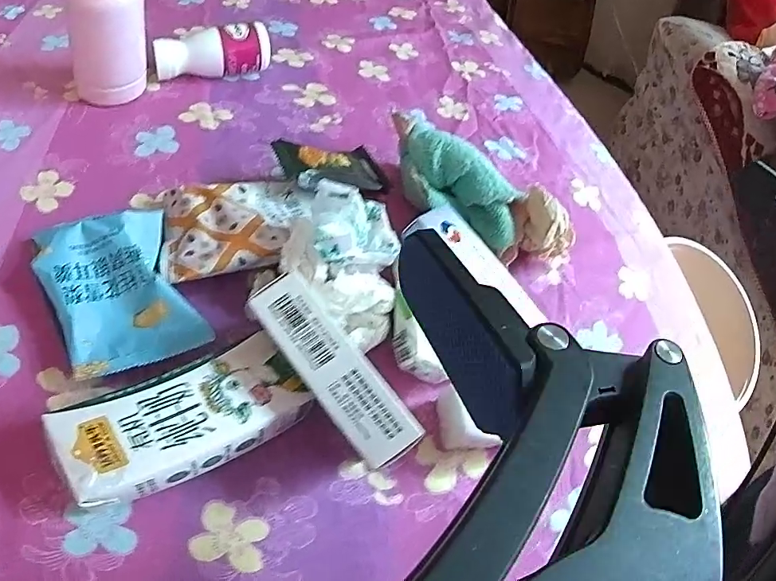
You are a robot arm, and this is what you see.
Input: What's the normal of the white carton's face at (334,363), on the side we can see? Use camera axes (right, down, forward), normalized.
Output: x=0.17, y=-0.23, z=-0.96
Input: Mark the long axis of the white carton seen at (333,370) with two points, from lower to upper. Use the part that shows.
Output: (400,454) and (267,283)
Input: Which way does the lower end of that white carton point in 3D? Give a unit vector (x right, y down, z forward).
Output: x=0.65, y=0.76, z=-0.07
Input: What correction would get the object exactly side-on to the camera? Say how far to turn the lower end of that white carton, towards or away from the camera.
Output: 0 deg.
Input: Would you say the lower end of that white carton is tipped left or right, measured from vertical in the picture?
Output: Right.
